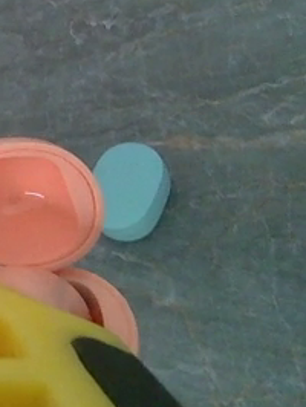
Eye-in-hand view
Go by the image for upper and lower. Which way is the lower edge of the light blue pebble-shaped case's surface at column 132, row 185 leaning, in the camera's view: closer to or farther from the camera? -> Closer
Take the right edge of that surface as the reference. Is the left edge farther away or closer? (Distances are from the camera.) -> Farther away
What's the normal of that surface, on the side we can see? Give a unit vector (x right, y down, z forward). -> x=-0.23, y=-0.41, z=-0.88
